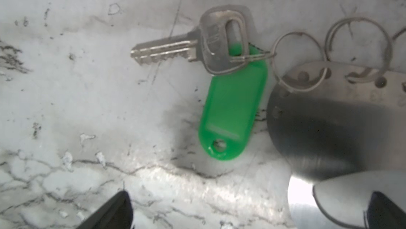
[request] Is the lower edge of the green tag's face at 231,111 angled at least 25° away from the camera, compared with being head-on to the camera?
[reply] no
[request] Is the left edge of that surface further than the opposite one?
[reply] yes
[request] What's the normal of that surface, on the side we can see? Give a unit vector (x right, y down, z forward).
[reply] (-0.34, 0.29, -0.90)
